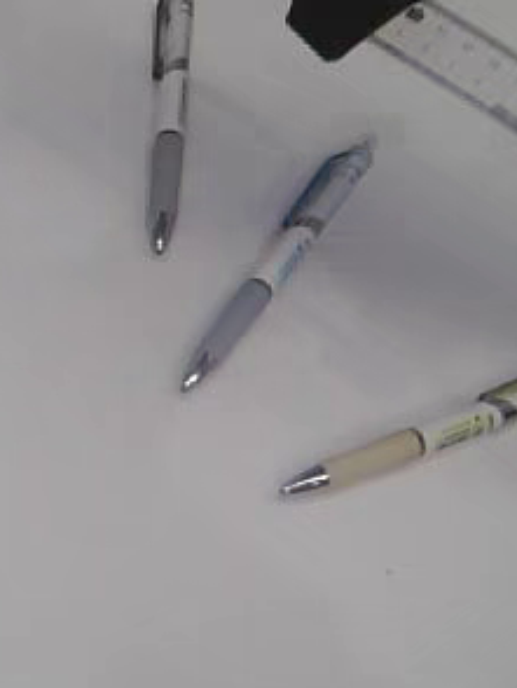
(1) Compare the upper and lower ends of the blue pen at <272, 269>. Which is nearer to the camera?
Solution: The lower end
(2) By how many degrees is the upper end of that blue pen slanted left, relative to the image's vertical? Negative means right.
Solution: -36
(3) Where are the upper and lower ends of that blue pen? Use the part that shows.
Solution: <368, 135> and <184, 391>
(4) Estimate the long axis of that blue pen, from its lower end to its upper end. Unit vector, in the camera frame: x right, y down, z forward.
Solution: x=0.45, y=-0.67, z=0.60
